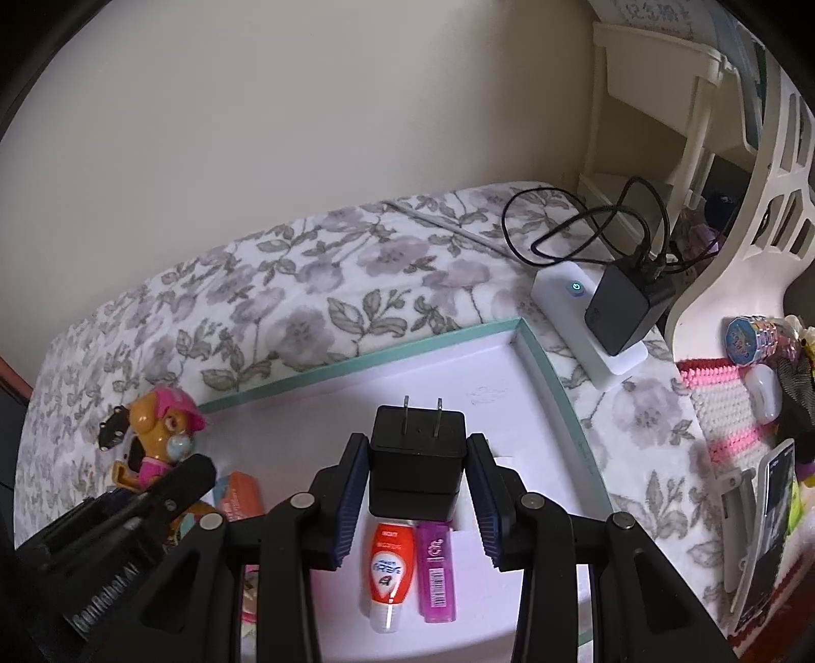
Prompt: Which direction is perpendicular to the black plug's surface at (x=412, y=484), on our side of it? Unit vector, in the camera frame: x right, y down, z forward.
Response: [-0.08, 0.41, -0.91]

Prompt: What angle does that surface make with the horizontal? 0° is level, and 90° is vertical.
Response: 61 degrees

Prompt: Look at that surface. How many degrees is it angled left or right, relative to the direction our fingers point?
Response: 4 degrees left

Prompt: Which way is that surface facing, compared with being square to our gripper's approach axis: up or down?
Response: Down

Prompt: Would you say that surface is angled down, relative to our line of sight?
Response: Yep

